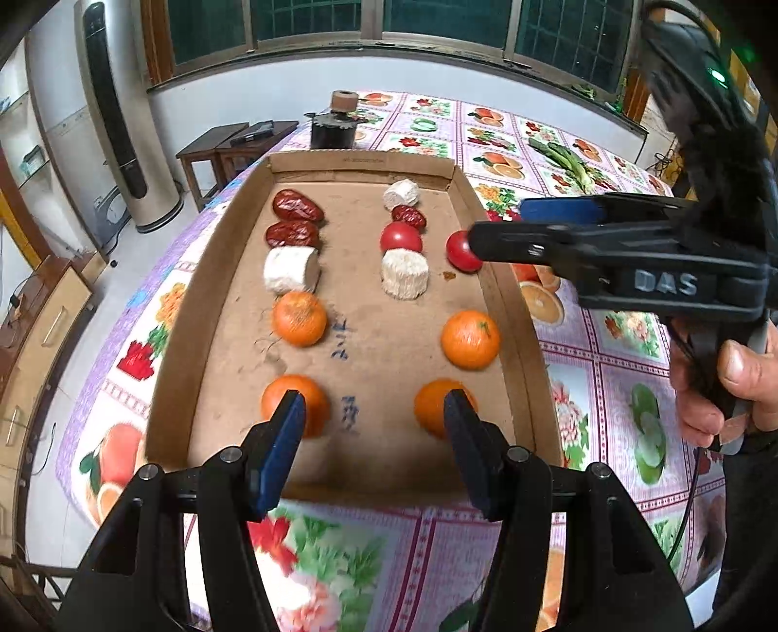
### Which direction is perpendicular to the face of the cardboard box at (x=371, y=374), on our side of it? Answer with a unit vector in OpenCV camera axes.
x=0.10, y=-0.58, z=-0.81

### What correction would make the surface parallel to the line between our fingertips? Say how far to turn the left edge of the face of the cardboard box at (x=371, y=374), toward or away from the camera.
Turn it 2° away from the camera

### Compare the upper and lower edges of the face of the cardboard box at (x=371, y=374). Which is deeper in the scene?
The upper edge

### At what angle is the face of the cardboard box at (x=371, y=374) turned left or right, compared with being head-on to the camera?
3° right

